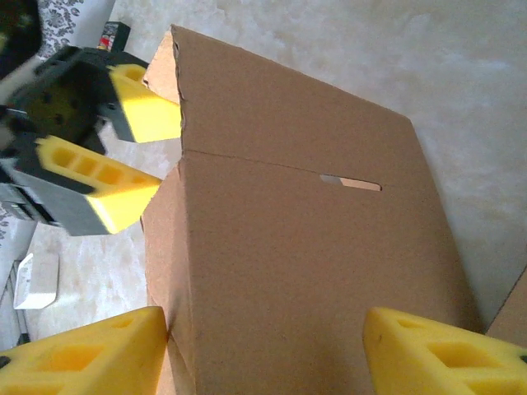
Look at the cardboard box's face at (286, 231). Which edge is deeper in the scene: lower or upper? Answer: the upper edge
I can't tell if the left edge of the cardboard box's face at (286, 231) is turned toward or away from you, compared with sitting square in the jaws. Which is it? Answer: toward me
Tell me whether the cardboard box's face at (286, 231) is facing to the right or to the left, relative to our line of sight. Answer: to the right
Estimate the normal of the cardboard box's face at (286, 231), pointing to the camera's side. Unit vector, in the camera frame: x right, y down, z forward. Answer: x=0.57, y=-0.36, z=-0.74
